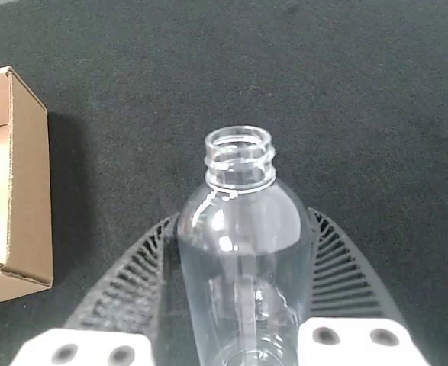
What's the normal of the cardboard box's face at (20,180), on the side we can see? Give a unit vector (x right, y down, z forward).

x=0.96, y=-0.27, z=0.04

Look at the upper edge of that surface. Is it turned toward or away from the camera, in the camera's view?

Away.

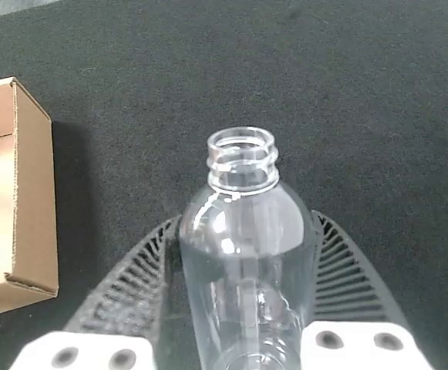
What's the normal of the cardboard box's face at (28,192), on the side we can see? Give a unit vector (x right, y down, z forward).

x=0.96, y=-0.29, z=0.03

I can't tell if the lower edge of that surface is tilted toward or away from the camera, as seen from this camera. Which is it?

Toward.

